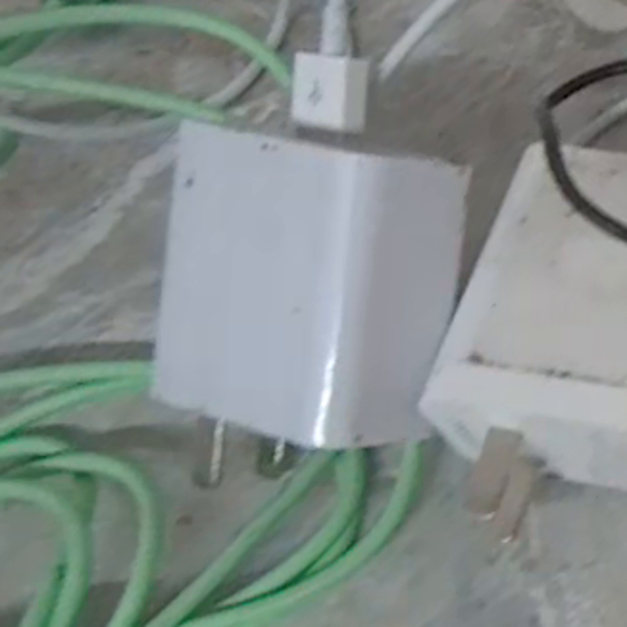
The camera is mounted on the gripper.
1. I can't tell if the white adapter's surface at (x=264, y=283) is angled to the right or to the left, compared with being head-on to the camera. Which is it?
To the left.
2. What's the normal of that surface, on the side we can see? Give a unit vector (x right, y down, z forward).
(-0.72, 0.04, -0.69)
